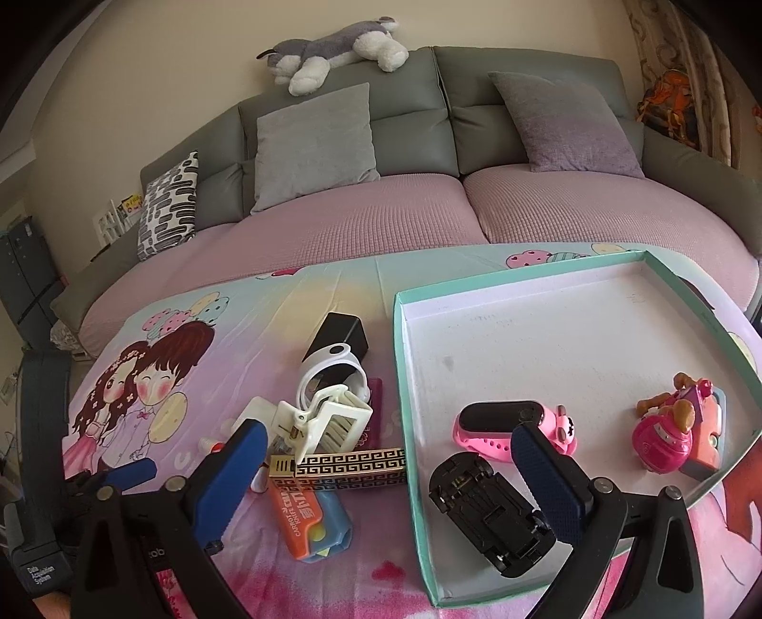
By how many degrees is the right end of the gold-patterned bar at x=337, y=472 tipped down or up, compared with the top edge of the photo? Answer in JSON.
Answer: {"direction": "up", "degrees": 4}
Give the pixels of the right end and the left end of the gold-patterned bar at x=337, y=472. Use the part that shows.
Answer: x=405, y=465 and x=269, y=474
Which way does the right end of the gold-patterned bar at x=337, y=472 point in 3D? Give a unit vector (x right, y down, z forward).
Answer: (0.99, -0.07, 0.11)
